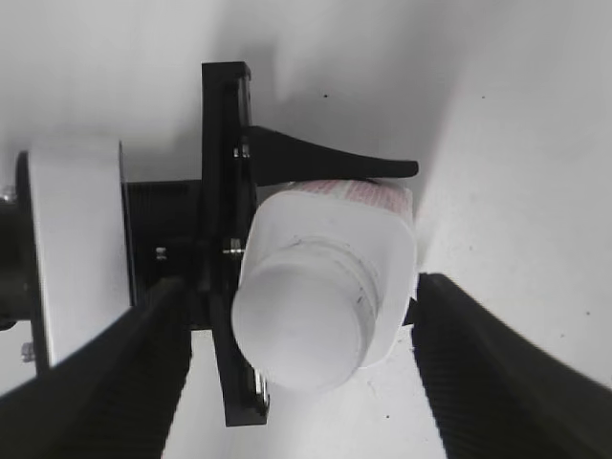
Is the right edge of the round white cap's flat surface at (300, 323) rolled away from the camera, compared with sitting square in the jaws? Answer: no
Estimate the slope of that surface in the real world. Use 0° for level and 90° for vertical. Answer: 4 degrees
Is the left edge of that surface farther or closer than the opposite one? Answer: farther
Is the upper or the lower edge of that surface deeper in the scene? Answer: the lower edge
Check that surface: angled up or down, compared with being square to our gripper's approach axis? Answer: up
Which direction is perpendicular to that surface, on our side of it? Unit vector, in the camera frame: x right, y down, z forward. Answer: [-0.22, 0.21, -0.95]
